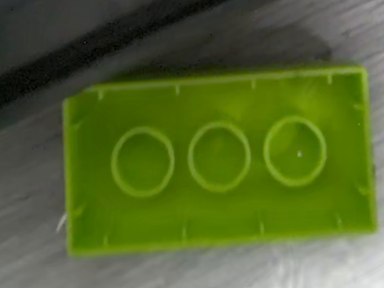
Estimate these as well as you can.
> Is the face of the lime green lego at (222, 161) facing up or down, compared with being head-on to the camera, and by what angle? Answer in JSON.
{"direction": "down", "degrees": 15}
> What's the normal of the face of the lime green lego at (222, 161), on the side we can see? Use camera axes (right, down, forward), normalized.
x=-0.04, y=0.23, z=-0.97
